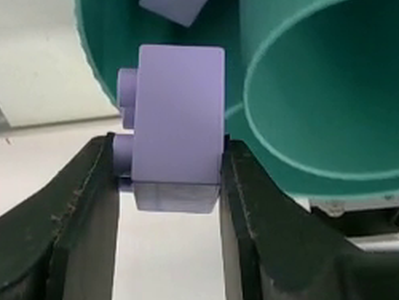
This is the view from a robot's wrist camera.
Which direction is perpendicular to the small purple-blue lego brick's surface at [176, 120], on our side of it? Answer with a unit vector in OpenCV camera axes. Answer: (0.05, -0.16, -0.99)
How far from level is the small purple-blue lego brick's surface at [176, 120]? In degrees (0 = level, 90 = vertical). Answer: 58°.
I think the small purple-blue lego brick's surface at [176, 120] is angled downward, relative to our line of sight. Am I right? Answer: No.
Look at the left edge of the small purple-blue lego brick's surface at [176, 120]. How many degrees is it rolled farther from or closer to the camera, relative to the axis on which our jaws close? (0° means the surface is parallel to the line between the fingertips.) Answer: Closer by 3°.
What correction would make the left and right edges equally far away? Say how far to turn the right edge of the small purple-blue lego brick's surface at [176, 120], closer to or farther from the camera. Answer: Turn it closer to the camera by 1°.
